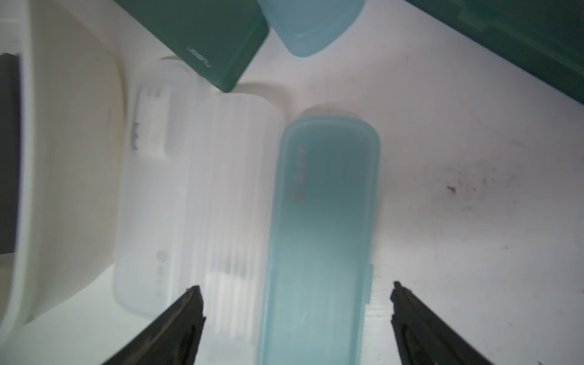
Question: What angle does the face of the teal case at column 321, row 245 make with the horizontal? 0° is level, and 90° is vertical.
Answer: 0 degrees

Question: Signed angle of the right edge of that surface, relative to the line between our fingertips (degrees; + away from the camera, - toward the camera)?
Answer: -11

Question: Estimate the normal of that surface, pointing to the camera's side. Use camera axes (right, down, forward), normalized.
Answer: [-0.20, -0.02, -0.98]

